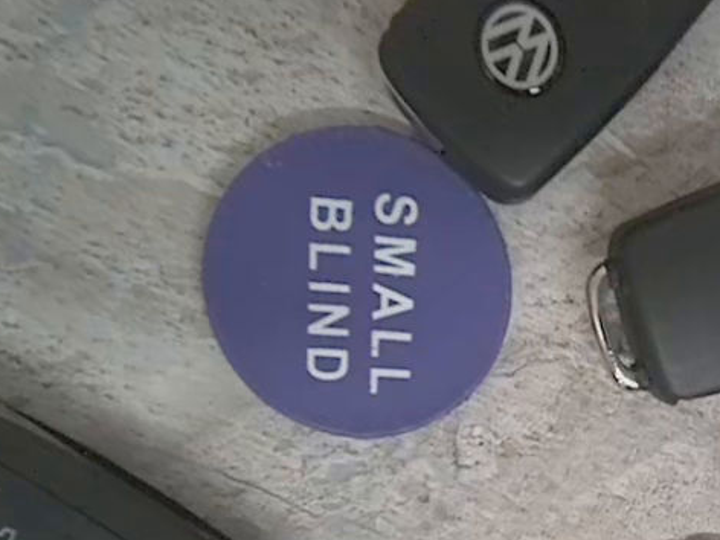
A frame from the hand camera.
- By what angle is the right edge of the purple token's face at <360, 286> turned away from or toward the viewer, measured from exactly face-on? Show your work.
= Normal (right, down, forward): x=0.03, y=0.06, z=-1.00
Result: away from the viewer by 2°
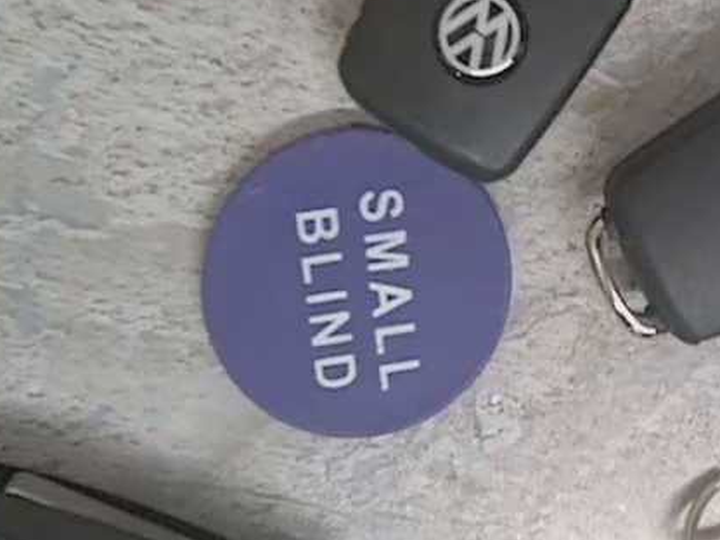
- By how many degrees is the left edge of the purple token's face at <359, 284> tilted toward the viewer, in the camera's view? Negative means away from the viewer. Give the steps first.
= Normal (right, down, forward): x=0.01, y=0.27, z=-0.96
Result: 1
